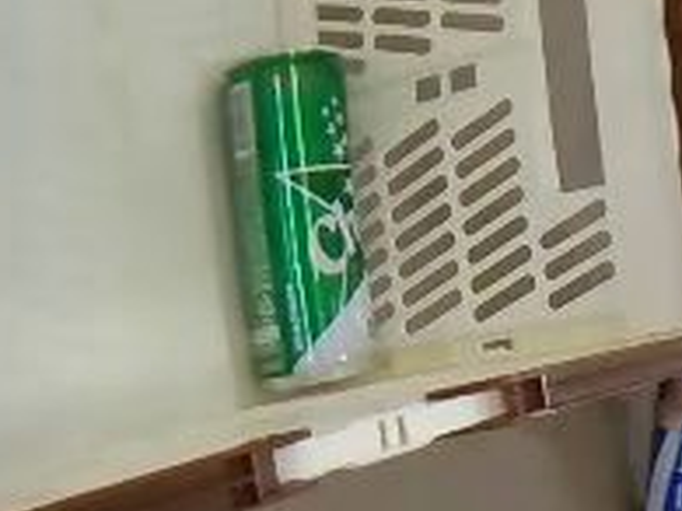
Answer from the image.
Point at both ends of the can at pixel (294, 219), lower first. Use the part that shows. (318, 384) and (277, 54)
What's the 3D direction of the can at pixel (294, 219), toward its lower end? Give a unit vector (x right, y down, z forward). (0.16, 0.99, -0.05)
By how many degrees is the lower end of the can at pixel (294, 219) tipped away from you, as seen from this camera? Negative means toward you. -5
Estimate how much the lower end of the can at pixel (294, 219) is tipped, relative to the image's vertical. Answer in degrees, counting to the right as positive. 7
